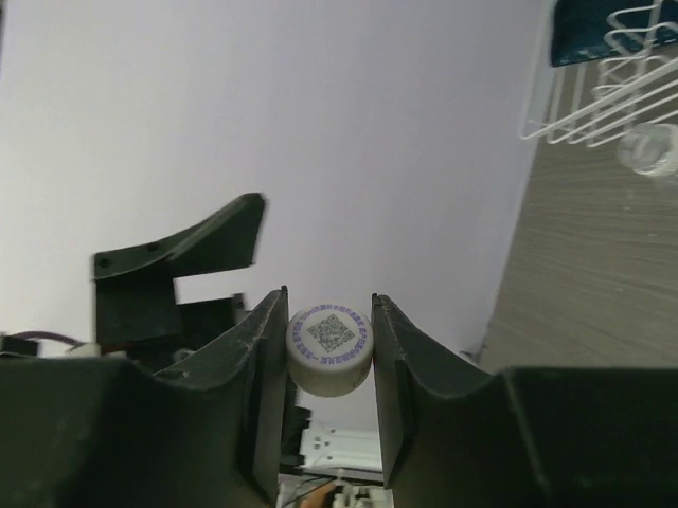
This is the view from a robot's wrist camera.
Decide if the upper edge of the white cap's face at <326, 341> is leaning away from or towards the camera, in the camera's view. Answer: away
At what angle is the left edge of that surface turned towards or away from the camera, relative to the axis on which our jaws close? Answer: 3 deg towards
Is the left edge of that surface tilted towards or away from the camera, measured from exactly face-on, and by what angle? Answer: 3 deg towards
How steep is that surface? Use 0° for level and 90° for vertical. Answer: 80 deg
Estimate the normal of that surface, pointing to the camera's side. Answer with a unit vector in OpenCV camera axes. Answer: [0.06, -0.74, -0.67]
